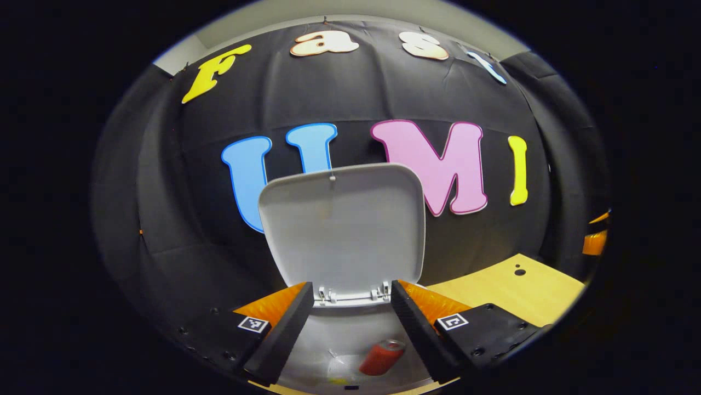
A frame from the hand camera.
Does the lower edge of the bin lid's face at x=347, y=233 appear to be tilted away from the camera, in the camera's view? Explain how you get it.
Normal (right, down, forward): (0.04, 0.19, -0.98)
Result: yes
